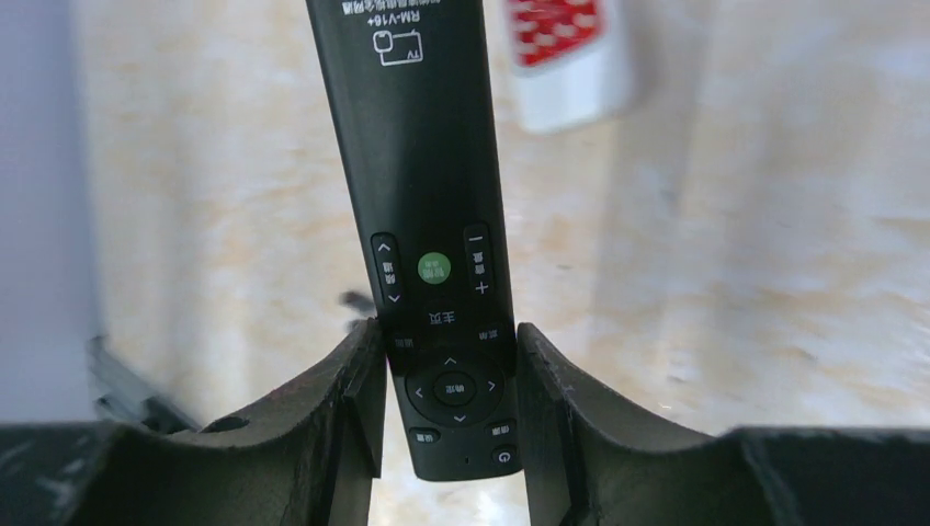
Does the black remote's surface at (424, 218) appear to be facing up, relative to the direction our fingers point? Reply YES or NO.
YES
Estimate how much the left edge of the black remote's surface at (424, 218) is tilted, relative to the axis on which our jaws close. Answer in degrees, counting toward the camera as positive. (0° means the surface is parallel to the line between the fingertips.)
-1
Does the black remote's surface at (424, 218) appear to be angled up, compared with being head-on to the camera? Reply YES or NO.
NO
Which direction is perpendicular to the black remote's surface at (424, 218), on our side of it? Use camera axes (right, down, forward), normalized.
[-0.01, 0.37, -0.93]
